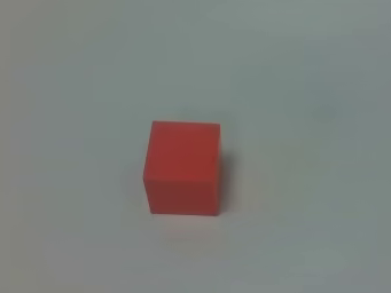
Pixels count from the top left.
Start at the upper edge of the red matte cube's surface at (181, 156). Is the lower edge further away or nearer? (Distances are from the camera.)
nearer
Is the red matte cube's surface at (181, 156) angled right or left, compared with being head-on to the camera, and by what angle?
left by 6 degrees
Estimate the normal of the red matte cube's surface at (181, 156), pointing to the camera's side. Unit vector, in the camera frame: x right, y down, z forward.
x=-0.07, y=-0.53, z=-0.85
